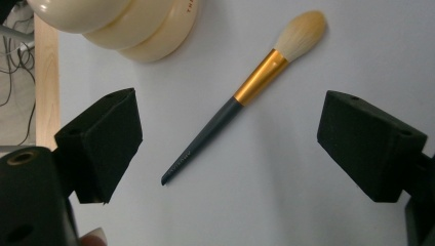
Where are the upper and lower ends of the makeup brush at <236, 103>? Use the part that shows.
<321, 13> and <160, 183>
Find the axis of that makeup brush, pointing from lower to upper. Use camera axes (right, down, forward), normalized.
(0.66, -0.70, -0.29)
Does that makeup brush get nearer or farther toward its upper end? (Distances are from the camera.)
Nearer.
